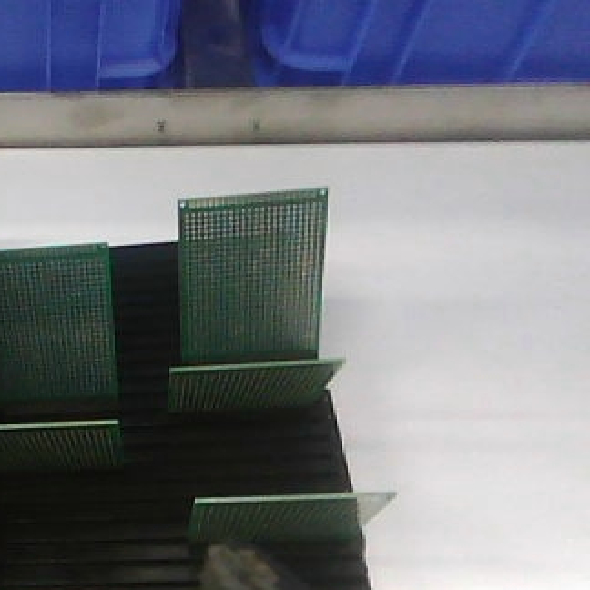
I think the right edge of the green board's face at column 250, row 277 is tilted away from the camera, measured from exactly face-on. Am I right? Yes.
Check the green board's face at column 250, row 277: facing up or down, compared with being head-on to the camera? Down.
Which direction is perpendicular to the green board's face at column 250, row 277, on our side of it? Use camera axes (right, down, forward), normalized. x=0.20, y=0.43, z=-0.88
